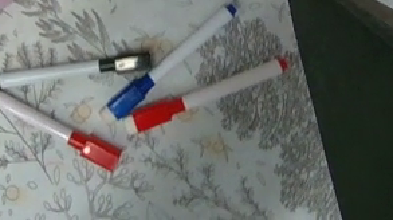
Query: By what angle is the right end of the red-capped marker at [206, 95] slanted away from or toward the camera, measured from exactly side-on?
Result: Away by 5 degrees
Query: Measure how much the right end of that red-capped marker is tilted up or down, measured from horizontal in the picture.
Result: Up by 21 degrees
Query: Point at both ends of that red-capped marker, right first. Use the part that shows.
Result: [287, 64] and [126, 125]
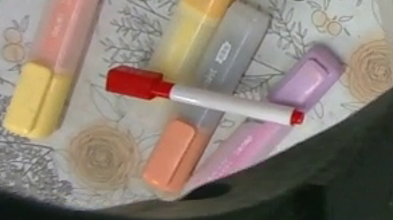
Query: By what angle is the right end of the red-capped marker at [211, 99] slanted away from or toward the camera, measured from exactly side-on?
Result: Toward by 24 degrees
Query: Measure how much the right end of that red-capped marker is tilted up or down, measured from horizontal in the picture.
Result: Down by 13 degrees
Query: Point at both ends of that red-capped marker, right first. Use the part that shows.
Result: [303, 120] and [106, 76]
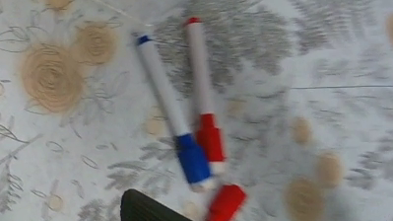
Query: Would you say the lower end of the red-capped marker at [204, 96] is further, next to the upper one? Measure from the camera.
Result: No
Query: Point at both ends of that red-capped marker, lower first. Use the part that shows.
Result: [215, 174] and [193, 17]
